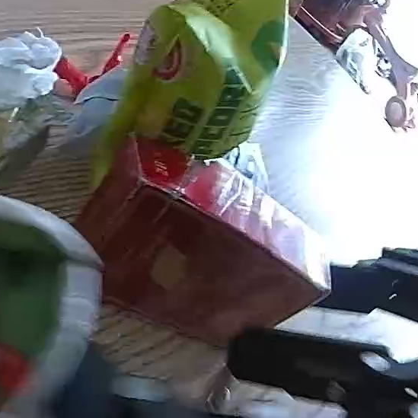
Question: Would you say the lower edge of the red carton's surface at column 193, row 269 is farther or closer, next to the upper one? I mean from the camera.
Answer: Farther

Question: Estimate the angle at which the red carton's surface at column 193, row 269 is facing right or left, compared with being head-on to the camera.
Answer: Right by 1 degree

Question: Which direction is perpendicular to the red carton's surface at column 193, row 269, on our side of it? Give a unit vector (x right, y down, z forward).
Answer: x=0.06, y=0.69, z=-0.72

